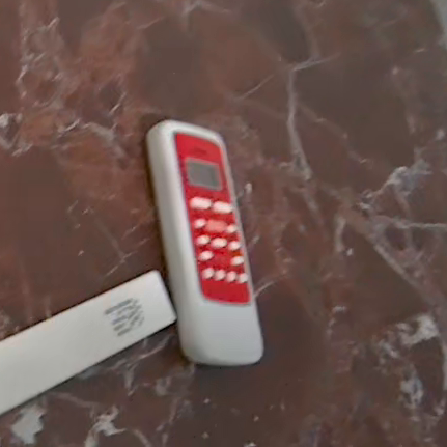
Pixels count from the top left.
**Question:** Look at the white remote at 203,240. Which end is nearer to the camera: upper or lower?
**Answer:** The lower end.

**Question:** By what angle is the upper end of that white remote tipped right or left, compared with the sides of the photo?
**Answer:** Left by 11 degrees.

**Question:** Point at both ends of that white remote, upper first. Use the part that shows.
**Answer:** 180,116 and 227,366

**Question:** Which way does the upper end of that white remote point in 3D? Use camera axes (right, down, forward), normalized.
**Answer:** x=-0.19, y=-0.94, z=0.27

